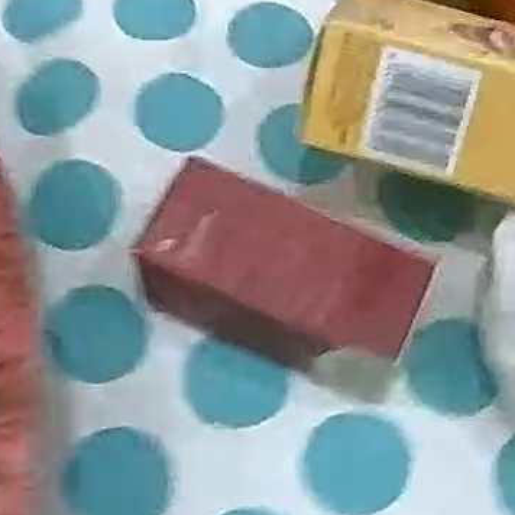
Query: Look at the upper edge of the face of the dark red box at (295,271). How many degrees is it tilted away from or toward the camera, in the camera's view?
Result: away by 23°
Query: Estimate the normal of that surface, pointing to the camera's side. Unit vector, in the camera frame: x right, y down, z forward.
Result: x=0.04, y=-0.40, z=-0.91
